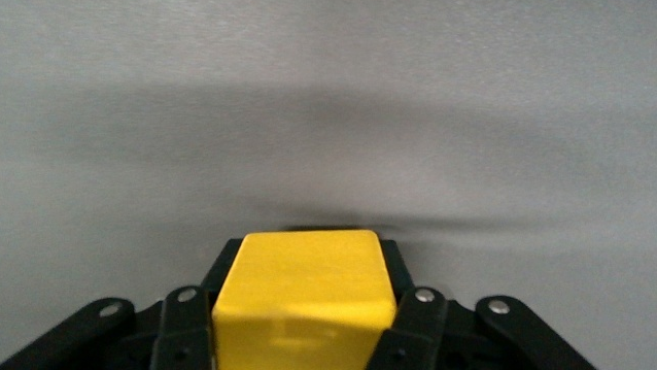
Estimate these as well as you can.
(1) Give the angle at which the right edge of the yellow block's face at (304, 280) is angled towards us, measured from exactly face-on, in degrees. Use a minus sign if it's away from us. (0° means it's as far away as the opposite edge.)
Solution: 2
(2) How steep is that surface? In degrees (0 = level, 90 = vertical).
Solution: 85°
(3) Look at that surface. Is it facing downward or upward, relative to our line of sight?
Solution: upward
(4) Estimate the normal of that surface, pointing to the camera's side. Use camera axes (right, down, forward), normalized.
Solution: [0.00, -0.92, -0.38]
